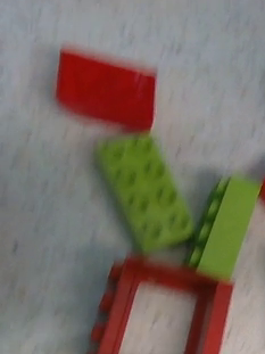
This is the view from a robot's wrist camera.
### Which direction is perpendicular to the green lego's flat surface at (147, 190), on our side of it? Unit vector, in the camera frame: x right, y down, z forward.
(0.10, -0.36, -0.93)

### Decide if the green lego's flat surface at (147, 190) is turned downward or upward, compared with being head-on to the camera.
upward

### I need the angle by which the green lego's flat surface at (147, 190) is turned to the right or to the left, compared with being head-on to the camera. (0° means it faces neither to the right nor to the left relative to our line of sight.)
7° to the right

